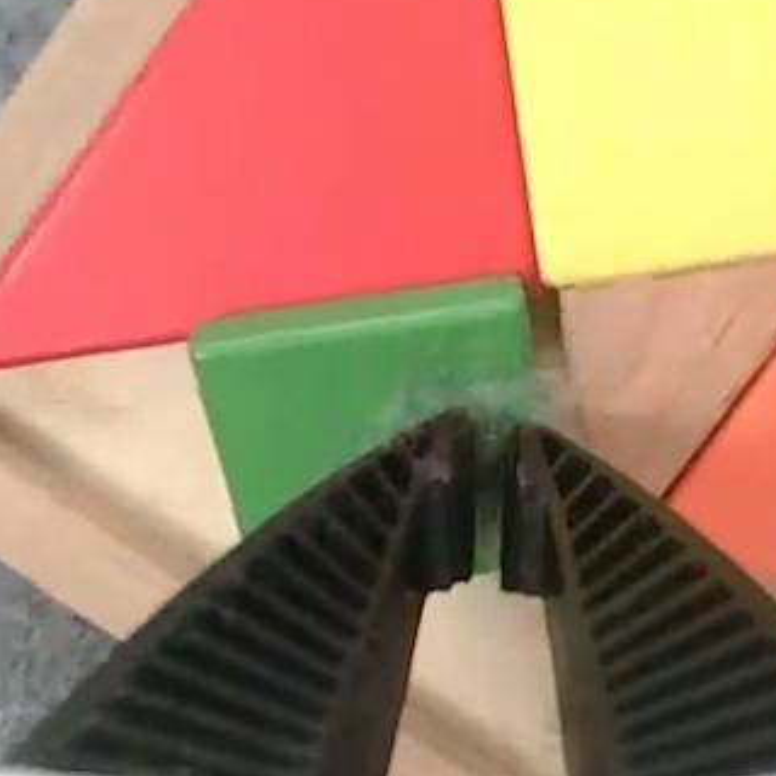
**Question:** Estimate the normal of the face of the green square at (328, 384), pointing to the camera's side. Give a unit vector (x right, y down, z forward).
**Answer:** x=-0.06, y=0.45, z=-0.89

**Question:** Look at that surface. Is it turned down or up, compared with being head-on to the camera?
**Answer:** Down

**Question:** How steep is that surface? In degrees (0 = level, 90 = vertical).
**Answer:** 13°

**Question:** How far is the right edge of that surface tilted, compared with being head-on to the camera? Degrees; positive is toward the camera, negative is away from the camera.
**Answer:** 7

